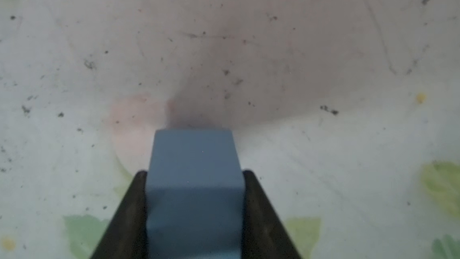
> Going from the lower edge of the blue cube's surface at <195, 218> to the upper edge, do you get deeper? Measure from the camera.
No.
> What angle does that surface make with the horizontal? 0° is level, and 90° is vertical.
8°.
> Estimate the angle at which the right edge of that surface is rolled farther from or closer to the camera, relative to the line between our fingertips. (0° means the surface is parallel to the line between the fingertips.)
3° farther.
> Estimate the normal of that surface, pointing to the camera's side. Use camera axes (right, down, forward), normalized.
[0.18, 0.43, -0.88]
